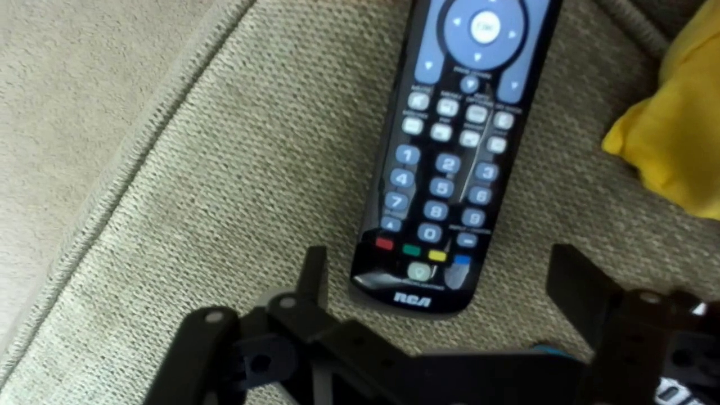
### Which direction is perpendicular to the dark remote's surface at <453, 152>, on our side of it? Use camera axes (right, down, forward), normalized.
[-0.08, 0.21, -0.98]

